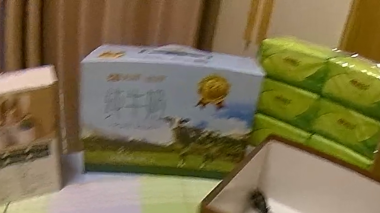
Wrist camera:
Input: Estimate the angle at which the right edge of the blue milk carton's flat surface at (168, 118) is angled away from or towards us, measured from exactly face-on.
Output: towards by 3 deg
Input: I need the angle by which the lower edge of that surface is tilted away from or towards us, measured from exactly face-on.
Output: away by 20 deg
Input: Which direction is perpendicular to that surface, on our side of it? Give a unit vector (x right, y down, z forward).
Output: [0.00, 0.32, -0.95]
